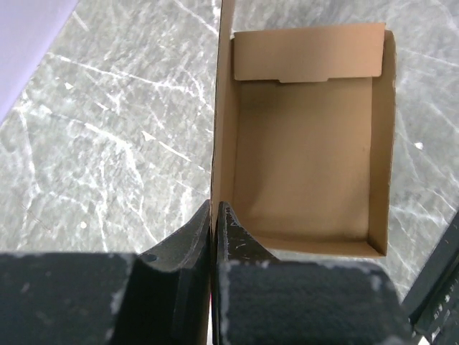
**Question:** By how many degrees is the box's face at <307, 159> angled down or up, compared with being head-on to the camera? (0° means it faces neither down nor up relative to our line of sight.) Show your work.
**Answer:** Normal (right, down, forward): x=-0.20, y=-0.08, z=-0.98
Result: 7° up.

